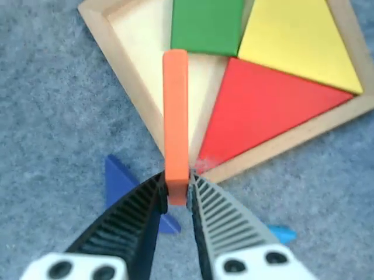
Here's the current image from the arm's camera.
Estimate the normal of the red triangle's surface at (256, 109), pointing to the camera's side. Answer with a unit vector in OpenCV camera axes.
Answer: [-0.09, 0.23, -0.97]
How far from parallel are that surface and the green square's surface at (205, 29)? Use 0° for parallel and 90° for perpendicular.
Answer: 2 degrees.
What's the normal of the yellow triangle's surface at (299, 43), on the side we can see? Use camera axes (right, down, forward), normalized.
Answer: [-0.06, 0.20, -0.98]
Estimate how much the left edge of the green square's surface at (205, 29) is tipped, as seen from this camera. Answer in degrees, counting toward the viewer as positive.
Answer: -3
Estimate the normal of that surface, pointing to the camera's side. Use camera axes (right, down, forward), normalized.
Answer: [-0.12, 0.24, -0.96]
